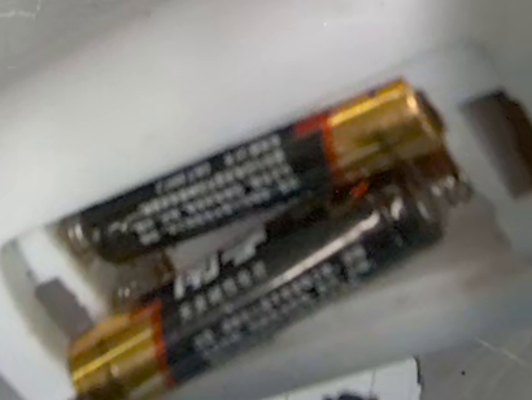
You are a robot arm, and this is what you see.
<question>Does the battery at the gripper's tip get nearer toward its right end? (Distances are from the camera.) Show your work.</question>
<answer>Ends: right (436, 110); left (65, 249)
Axis, left to right (right, down, forward): x=0.84, y=-0.28, z=-0.47
Result: yes</answer>
